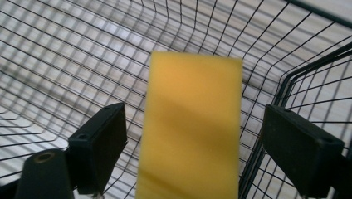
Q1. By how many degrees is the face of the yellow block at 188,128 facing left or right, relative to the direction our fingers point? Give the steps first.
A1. Normal (right, down, forward): [-0.04, -0.15, -0.99]
Fingers: [-0.01, -0.31, 0.95]
Result: 3 deg left.

